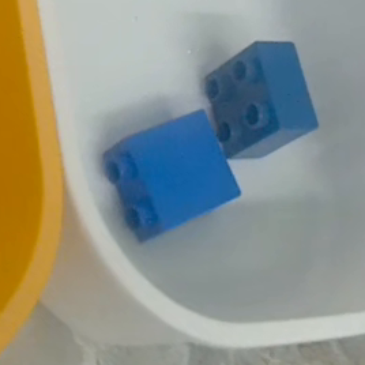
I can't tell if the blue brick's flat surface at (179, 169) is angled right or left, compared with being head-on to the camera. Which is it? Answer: right
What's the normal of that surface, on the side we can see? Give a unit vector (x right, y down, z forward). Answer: [0.56, -0.29, -0.78]
